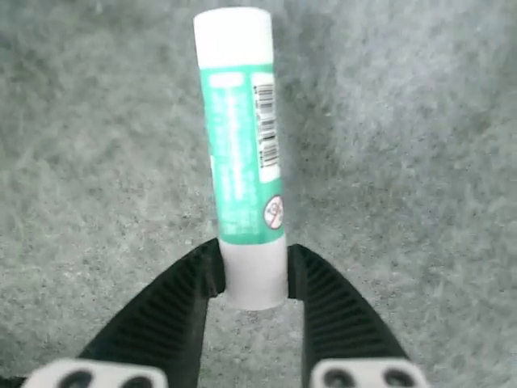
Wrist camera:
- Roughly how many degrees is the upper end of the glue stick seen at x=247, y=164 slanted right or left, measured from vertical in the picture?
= Left by 5°.
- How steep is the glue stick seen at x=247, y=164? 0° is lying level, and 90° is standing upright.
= 7°.
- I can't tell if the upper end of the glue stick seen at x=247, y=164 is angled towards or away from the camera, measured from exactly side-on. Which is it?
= Towards.
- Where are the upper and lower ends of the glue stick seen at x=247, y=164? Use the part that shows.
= x=233, y=7 and x=259, y=310
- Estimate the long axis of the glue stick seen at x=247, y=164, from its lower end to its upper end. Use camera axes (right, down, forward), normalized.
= (-0.07, -0.96, -0.28)
